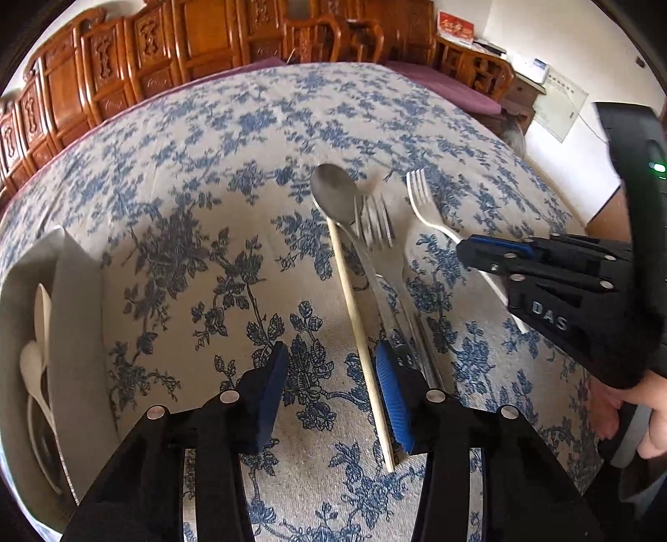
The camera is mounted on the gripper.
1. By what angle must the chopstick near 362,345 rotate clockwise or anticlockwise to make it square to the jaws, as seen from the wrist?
Turn it 16 degrees clockwise
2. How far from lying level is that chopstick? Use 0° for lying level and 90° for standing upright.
0 degrees
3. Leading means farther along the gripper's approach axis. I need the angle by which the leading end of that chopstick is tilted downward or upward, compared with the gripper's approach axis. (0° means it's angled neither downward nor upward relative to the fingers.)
47 degrees up
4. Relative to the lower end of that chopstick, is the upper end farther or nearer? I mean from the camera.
Farther
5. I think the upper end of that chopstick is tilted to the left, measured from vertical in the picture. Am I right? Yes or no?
Yes
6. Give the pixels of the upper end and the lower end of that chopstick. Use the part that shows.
329,217 and 392,472
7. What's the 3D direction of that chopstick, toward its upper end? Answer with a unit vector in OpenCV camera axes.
[-0.20, -0.85, 0.49]
